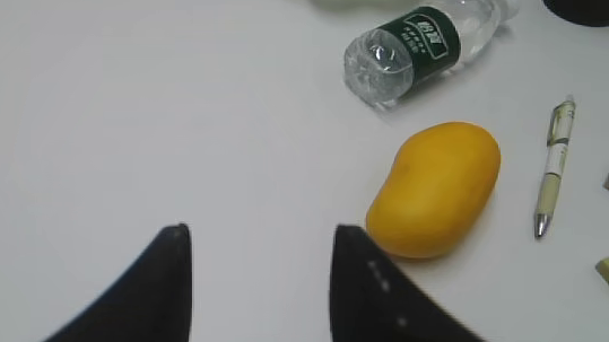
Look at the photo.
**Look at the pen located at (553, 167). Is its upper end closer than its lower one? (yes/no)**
No.

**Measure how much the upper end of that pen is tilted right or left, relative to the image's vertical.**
Right by 11°.

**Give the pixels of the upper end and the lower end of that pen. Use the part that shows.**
(567, 94) and (540, 239)

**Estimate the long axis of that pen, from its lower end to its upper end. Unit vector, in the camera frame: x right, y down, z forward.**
[0.40, -0.73, 0.56]

